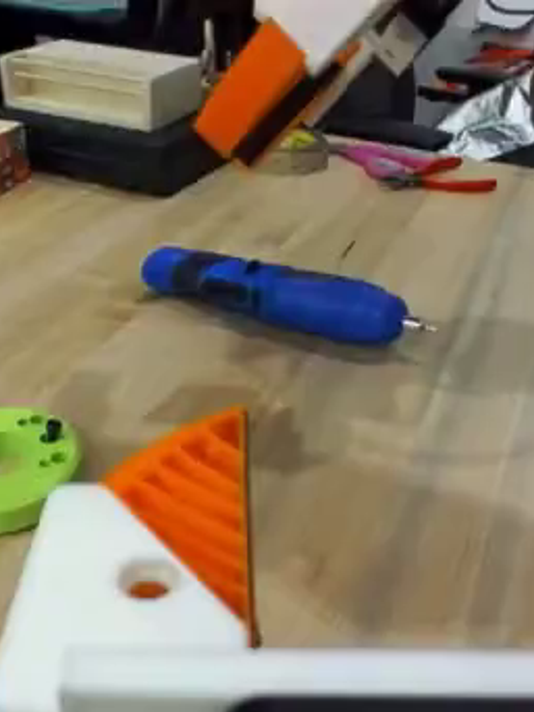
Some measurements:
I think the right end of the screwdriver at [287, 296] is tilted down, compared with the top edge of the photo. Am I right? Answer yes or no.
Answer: Yes.
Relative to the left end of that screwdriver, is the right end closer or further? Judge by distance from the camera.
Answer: Closer.
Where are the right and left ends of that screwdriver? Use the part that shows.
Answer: [433, 331] and [143, 262]
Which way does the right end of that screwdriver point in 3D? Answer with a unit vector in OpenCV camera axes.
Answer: (0.90, 0.25, -0.35)
